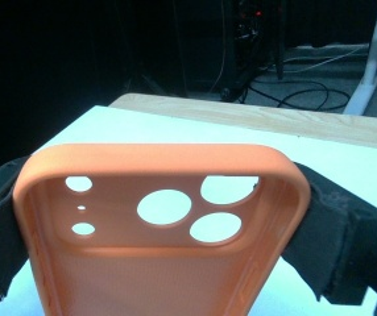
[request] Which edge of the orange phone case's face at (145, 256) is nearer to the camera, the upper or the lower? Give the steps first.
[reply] Normal (right, down, forward): [0.19, 0.47, -0.86]
Result: the upper edge
